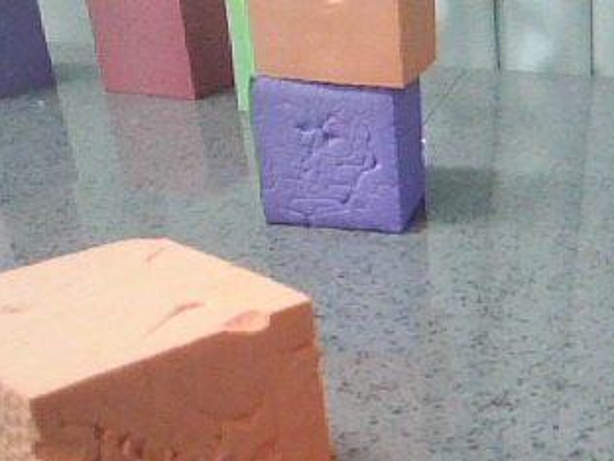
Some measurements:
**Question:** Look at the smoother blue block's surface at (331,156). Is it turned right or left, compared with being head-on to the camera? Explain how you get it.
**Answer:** Normal (right, down, forward): x=-0.30, y=0.34, z=-0.89
Result: left

